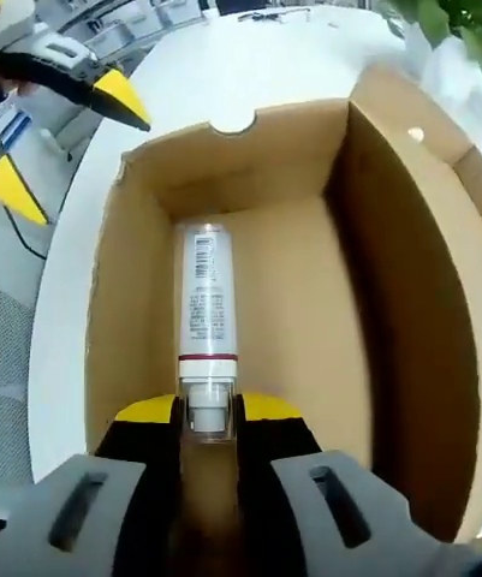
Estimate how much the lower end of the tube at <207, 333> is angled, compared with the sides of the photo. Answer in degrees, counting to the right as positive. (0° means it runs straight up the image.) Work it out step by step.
Ends: lower <208, 441>; upper <206, 224>
Result: 1
